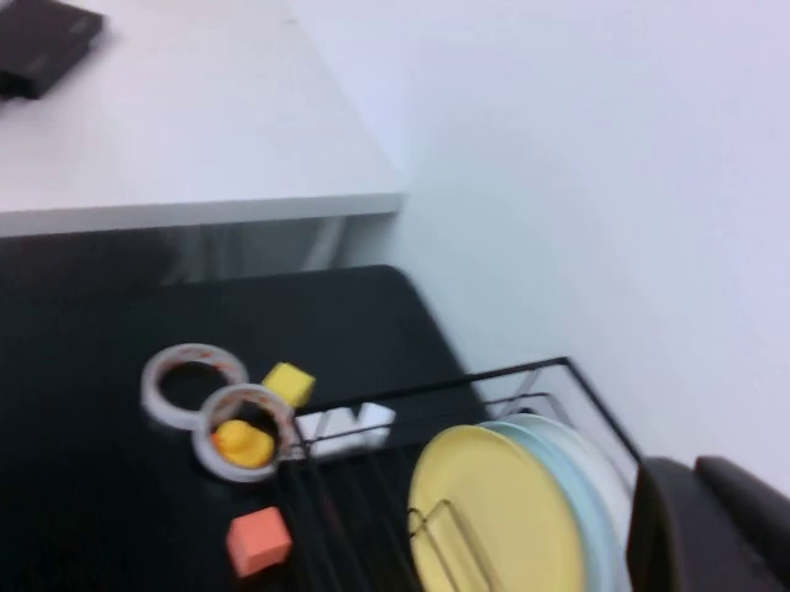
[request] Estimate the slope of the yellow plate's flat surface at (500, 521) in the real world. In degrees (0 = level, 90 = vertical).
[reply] 72 degrees.
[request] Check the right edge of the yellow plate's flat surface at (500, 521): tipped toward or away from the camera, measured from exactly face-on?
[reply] Toward.
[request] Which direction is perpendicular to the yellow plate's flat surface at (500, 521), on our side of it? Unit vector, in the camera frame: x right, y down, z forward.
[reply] x=-0.81, y=-0.10, z=-0.58
